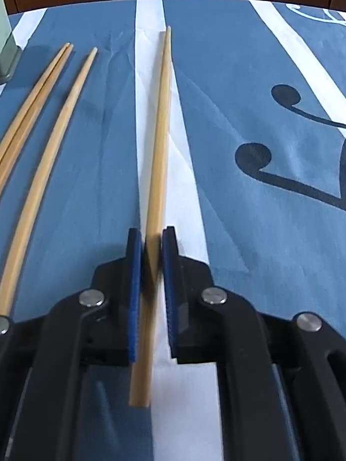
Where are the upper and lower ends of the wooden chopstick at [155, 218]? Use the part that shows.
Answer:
[168, 27] and [140, 407]
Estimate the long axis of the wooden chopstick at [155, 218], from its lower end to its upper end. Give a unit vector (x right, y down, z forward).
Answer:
[0.03, -0.88, 0.47]
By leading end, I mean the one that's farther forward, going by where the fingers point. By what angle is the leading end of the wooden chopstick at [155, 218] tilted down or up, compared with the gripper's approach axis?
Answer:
35° up
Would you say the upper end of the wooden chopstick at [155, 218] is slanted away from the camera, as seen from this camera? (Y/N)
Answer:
Y
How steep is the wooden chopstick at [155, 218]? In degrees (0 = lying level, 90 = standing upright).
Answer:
1°
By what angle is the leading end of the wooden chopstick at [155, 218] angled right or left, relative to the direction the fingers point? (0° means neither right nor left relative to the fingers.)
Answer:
5° right
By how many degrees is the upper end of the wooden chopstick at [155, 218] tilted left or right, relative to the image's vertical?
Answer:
4° right
